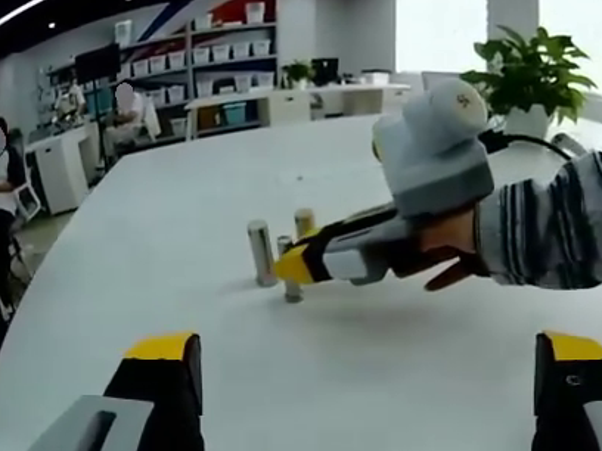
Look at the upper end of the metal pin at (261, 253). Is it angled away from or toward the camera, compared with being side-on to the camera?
Toward
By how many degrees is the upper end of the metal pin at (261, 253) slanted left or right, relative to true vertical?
2 degrees right
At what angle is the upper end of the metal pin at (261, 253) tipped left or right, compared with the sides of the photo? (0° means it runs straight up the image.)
10 degrees left
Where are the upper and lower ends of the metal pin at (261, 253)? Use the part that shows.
(256, 220) and (267, 287)
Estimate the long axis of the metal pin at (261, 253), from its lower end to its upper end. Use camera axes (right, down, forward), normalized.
x=-0.08, y=-0.90, z=-0.43
